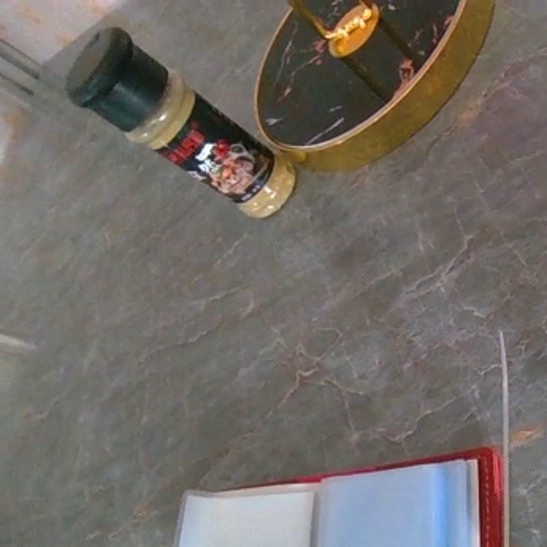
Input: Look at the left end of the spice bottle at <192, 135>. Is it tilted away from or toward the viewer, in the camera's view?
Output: Toward the viewer
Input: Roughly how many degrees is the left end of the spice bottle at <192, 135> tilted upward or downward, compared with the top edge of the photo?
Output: 35° upward
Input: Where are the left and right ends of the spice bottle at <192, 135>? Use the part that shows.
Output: <78, 56> and <285, 200>
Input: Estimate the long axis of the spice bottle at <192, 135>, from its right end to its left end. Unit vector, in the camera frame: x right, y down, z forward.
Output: (-0.75, -0.44, -0.49)
